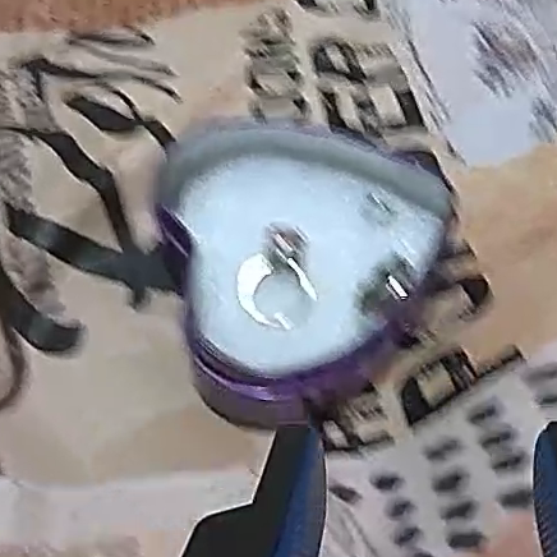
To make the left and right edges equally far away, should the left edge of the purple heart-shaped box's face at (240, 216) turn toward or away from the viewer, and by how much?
turn it toward the viewer by 4 deg

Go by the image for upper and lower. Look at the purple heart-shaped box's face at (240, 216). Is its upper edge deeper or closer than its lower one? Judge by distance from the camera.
deeper

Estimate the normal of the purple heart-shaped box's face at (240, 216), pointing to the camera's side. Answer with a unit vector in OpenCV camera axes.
x=-0.03, y=-0.60, z=-0.80

